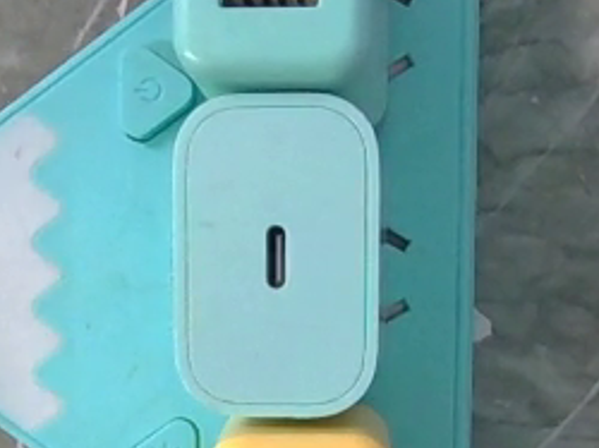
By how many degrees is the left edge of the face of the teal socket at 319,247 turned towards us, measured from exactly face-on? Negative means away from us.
-5
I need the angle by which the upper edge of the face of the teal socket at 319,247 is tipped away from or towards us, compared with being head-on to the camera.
away by 4 degrees
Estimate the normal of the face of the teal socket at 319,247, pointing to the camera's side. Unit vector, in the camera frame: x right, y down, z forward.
[-0.11, -0.10, -0.99]
